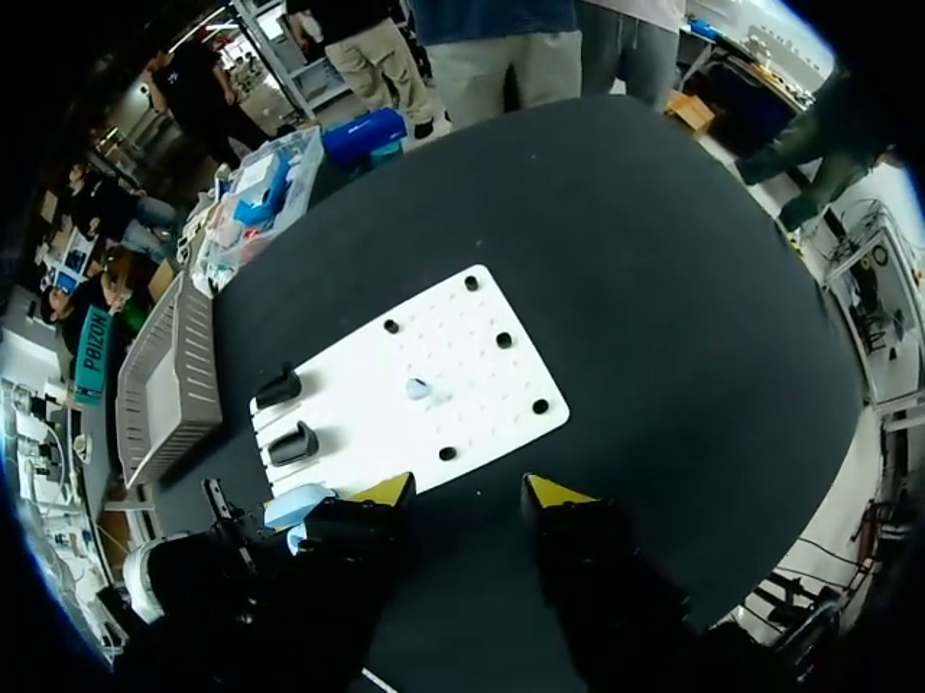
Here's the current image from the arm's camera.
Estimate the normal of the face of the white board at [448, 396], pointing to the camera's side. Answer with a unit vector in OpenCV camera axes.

[-0.18, -0.28, -0.94]

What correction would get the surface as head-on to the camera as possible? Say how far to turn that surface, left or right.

turn it 13 degrees right

